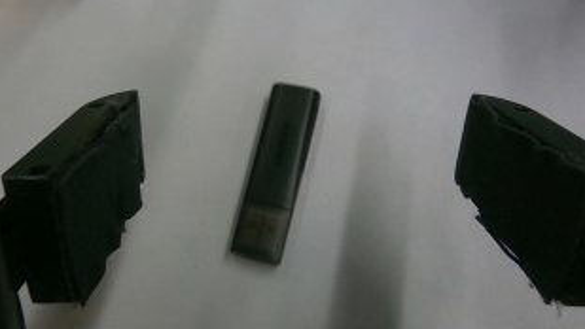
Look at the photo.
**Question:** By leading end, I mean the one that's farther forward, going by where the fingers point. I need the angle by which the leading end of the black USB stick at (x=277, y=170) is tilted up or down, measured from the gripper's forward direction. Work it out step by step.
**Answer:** Ends: upper (x=298, y=85); lower (x=254, y=260)
Axis, lower to upper (right, down, forward): [0.22, -0.92, 0.32]
Fingers: [-0.07, -0.44, 0.90]
Result: 45° up

